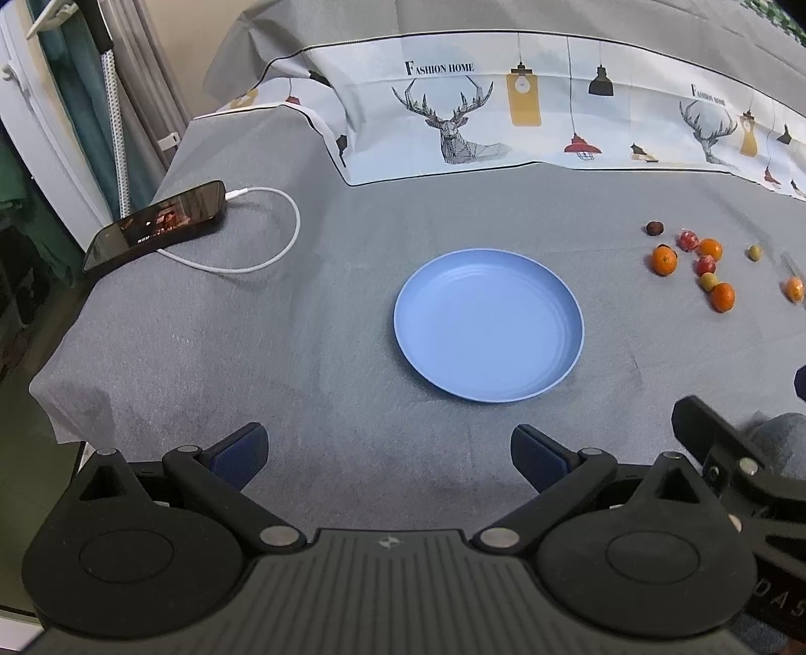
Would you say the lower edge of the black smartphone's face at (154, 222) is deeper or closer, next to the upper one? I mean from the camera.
Closer
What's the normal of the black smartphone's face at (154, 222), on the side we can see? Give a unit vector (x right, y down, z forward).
[-0.02, -0.58, -0.81]
